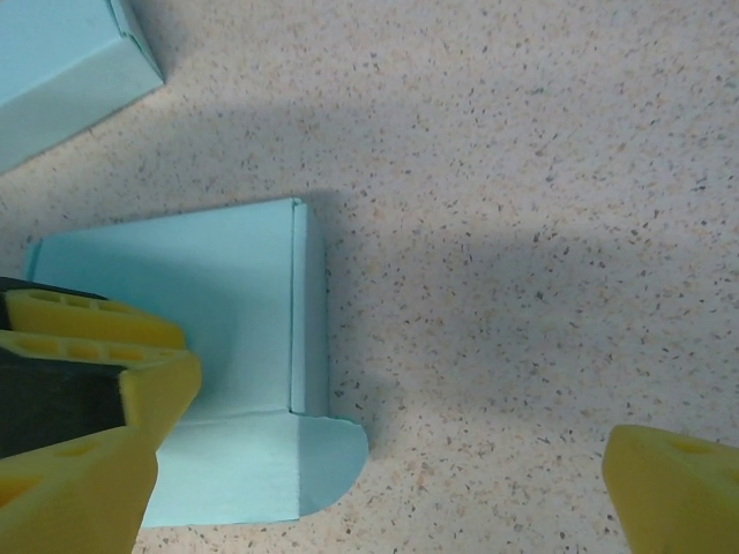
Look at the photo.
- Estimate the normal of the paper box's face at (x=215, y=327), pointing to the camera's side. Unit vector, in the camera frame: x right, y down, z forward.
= (-0.19, -0.35, -0.92)
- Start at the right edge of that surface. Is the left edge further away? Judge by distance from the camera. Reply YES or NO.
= YES
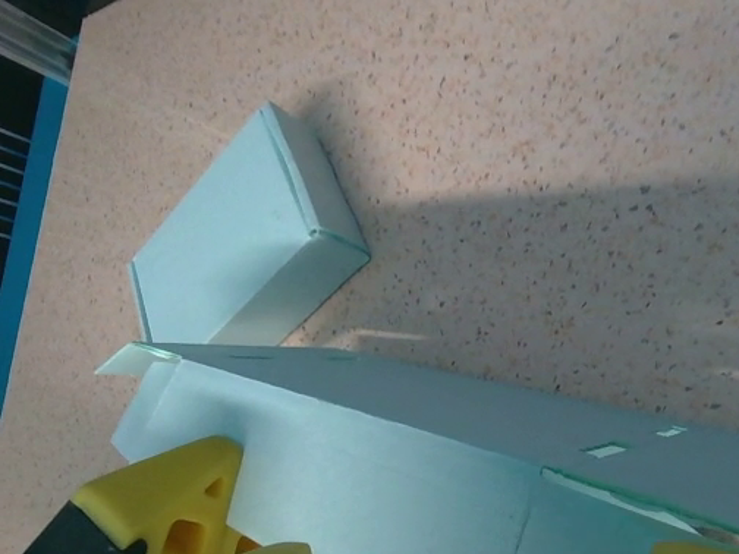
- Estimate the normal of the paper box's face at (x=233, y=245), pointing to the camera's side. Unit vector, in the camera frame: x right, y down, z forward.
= (-0.66, -0.25, -0.71)
